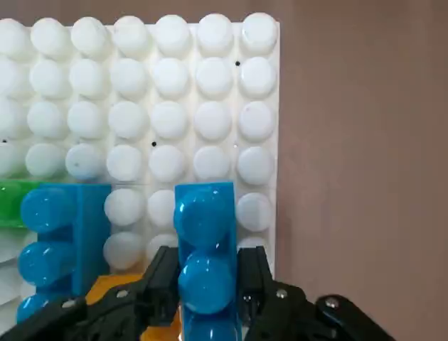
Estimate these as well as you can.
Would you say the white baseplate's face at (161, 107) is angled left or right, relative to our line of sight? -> Left
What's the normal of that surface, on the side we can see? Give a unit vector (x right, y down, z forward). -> x=-0.10, y=-0.04, z=-0.99
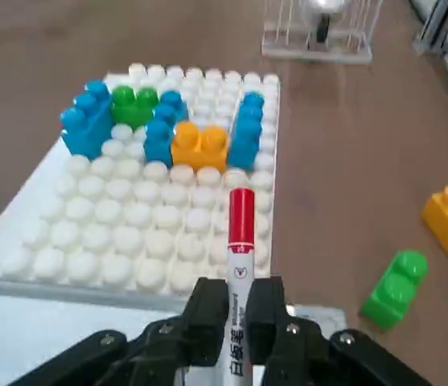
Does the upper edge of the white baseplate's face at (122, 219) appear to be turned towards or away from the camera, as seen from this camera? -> Away
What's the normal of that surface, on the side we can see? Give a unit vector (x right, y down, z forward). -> x=-0.04, y=-0.65, z=-0.76
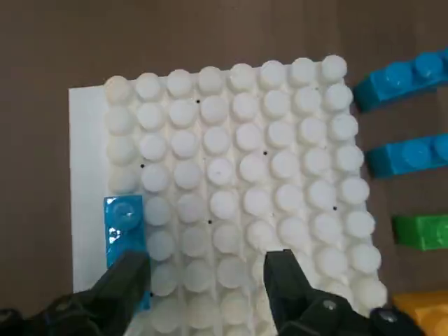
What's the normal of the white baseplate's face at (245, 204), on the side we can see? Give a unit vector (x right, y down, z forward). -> x=0.00, y=-0.14, z=-0.99
